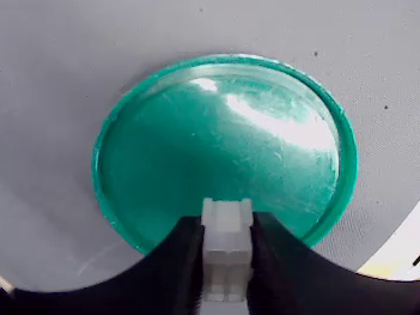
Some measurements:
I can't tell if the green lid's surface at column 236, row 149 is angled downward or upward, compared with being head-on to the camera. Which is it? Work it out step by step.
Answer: Normal (right, down, forward): [0.02, 0.35, -0.94]
Result: Down
